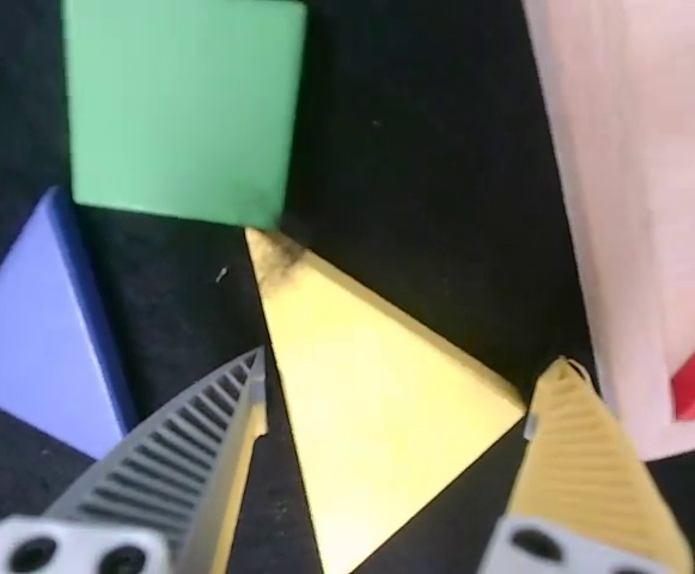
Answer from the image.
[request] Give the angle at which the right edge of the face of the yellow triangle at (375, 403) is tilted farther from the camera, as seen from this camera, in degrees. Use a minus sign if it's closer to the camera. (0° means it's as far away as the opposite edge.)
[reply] 4
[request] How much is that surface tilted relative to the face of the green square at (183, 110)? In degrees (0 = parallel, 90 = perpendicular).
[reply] 5 deg
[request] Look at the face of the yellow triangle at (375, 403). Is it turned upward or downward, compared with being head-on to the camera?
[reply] downward
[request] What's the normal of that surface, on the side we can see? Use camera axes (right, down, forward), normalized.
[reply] (0.02, 0.40, -0.92)
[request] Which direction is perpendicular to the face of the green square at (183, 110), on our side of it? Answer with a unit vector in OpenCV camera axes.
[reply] (0.09, 0.42, -0.90)
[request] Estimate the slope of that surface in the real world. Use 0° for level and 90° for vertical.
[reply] 2 deg
